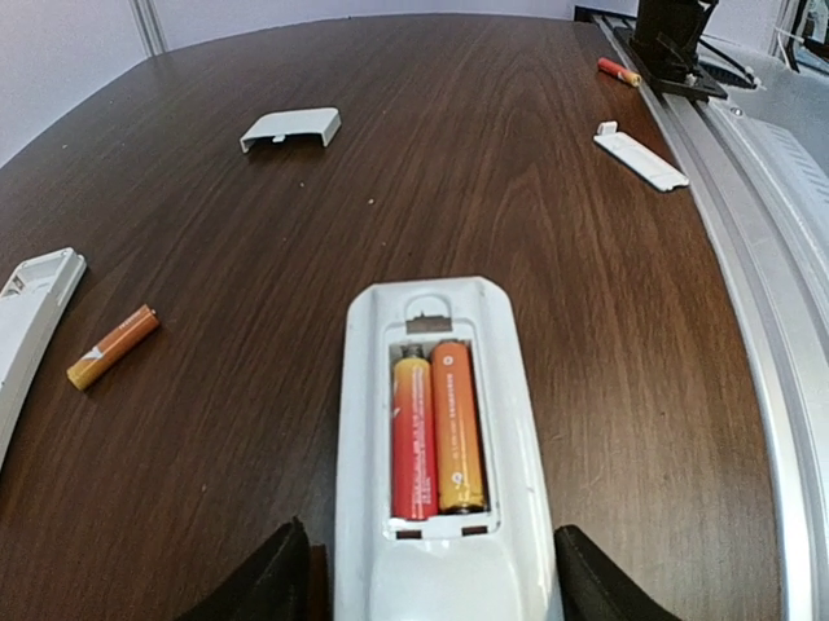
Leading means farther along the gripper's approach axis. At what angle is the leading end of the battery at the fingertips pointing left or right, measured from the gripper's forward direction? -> left by 2°
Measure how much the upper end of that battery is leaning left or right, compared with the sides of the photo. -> 0°
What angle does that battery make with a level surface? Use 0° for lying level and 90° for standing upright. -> 1°
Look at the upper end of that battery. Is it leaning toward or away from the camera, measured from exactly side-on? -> away
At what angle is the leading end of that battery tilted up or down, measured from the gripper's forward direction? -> up by 26°
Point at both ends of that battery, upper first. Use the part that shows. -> x=414, y=346 and x=414, y=520
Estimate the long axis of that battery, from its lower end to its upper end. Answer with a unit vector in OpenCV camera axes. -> (0.00, -0.75, 0.66)
